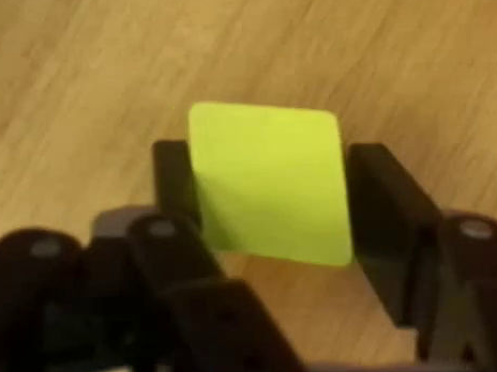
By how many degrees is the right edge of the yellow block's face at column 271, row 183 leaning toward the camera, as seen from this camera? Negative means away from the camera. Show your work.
Normal (right, down, forward): x=0.11, y=-0.15, z=-0.98
Result: -8

